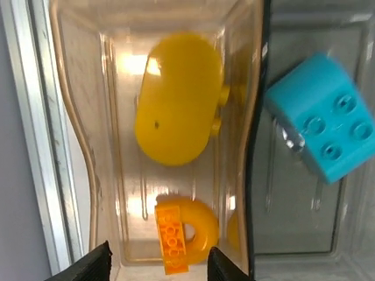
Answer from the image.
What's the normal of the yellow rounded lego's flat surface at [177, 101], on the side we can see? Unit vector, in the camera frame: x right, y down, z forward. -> [-0.08, 0.18, -0.98]
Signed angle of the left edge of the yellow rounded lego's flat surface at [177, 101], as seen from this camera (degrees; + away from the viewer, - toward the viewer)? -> 6
